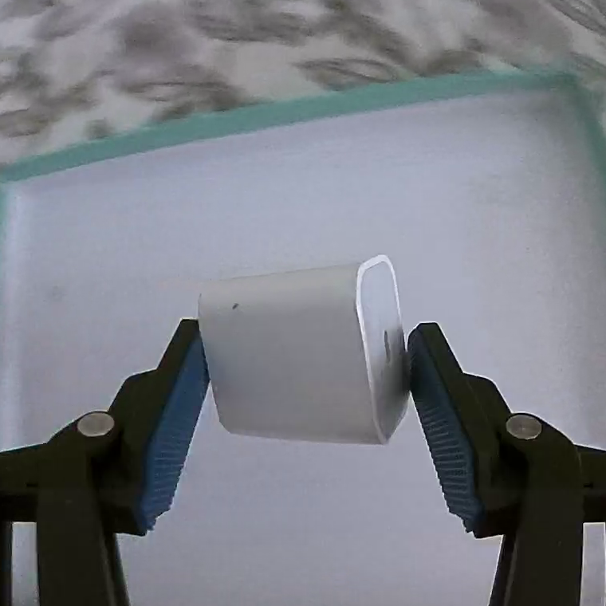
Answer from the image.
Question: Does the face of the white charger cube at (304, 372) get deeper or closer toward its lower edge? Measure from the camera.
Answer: Deeper

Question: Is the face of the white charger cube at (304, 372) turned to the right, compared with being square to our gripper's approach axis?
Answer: Nope

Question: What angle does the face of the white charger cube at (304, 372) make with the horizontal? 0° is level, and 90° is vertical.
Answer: 31 deg

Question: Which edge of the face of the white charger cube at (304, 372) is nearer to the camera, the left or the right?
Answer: The right edge

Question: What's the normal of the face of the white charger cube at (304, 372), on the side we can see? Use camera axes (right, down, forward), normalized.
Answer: x=-0.39, y=0.26, z=-0.88

